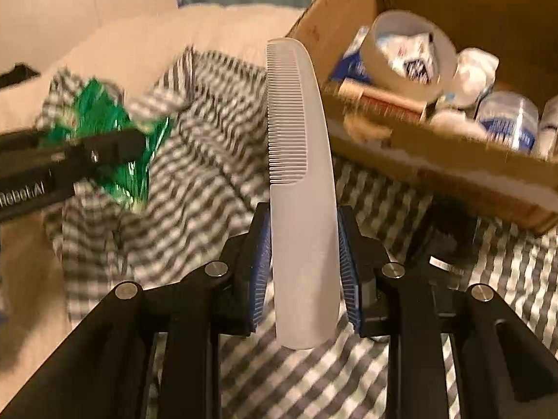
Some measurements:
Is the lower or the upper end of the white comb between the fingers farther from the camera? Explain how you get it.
Ends: upper column 291, row 37; lower column 313, row 349
Axis, lower to upper (right, down, forward): x=-0.04, y=-0.96, z=0.27
Result: Upper

